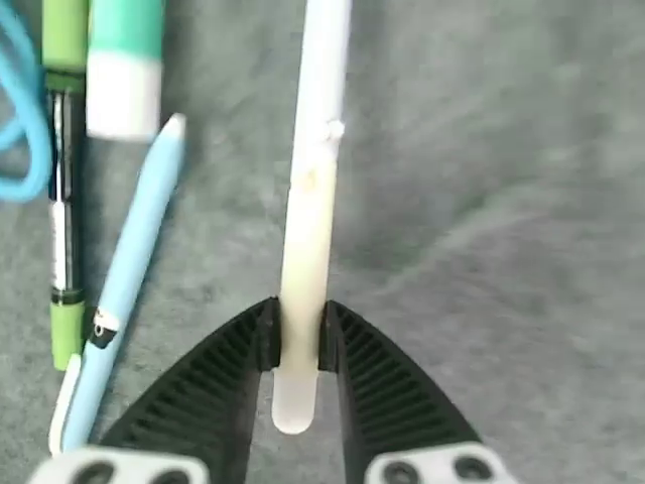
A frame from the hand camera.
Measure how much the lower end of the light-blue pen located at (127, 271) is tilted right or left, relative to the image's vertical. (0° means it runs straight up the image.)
Left by 18°.
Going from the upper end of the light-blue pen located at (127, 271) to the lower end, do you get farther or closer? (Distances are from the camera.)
Farther.
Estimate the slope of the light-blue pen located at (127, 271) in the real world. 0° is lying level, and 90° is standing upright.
0°.
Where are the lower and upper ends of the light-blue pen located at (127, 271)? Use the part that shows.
(70, 451) and (178, 113)
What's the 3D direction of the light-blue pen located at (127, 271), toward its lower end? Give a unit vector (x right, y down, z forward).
x=-0.37, y=0.90, z=0.21
